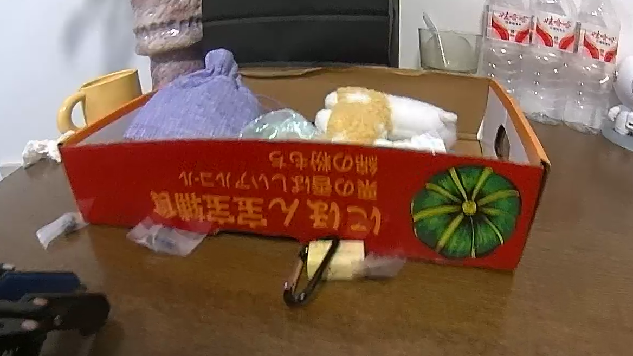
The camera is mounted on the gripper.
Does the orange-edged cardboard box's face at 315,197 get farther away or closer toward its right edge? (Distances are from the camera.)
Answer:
Closer
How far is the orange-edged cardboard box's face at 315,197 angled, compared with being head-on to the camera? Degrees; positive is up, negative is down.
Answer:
-32
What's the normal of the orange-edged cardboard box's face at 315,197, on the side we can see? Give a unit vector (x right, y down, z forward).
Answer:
(-0.26, 0.46, -0.85)
